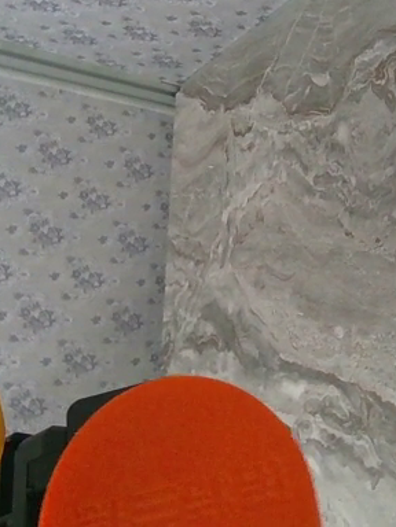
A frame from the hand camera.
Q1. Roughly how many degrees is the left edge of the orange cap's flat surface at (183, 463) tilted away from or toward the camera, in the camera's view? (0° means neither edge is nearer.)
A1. 3° away.

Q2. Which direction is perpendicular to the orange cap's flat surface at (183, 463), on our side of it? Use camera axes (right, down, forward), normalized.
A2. [-0.03, -0.46, -0.89]

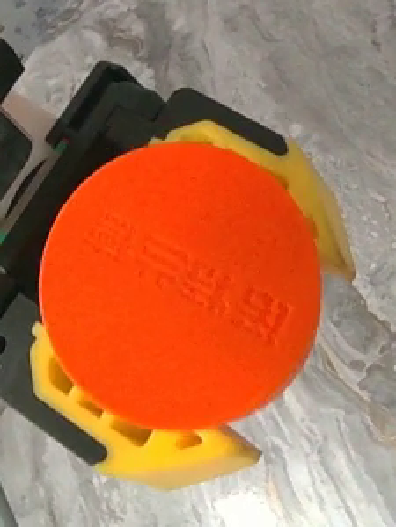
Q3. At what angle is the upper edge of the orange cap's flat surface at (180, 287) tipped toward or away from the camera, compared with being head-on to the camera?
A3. 0°.

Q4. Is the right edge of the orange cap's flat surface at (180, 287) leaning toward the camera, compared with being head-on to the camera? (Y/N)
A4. Y

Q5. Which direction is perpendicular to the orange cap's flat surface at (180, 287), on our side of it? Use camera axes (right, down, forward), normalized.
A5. [-0.12, -0.03, -0.99]

